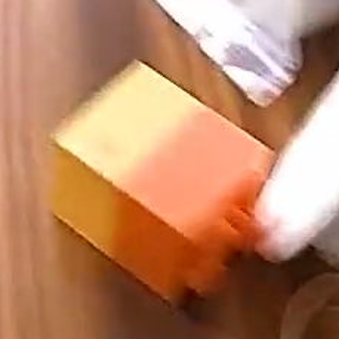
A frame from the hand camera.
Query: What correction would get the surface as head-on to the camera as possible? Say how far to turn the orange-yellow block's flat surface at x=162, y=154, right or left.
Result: turn it 8° left
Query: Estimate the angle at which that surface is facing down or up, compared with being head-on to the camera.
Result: 34° up
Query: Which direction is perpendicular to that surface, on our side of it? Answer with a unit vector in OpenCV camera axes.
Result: (0.12, -0.55, -0.83)
